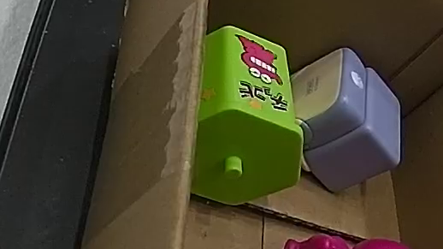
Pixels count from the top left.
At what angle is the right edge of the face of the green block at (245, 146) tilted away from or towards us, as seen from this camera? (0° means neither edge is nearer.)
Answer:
away by 4 degrees
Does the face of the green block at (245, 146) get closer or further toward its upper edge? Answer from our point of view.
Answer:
closer
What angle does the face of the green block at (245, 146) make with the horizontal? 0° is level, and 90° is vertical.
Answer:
81 degrees
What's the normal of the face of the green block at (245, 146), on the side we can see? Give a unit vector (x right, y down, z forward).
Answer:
[0.02, 0.69, -0.72]
